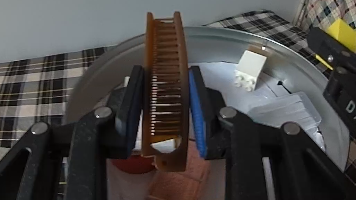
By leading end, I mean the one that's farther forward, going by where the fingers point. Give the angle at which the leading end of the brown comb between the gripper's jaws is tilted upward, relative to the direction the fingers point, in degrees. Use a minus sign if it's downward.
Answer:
39
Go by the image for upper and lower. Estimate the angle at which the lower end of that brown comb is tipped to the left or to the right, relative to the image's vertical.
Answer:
to the right by 1°
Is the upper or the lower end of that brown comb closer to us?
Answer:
the lower end
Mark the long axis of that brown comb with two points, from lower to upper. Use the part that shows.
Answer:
(168, 171) and (165, 12)
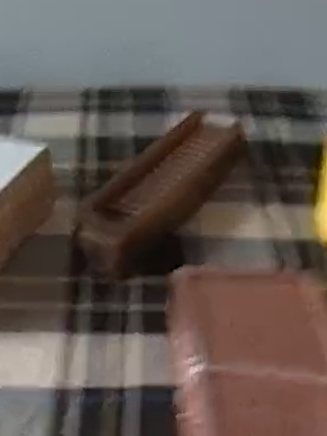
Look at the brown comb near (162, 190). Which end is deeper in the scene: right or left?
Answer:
the right end
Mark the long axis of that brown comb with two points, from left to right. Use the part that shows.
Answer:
(89, 261) and (234, 119)
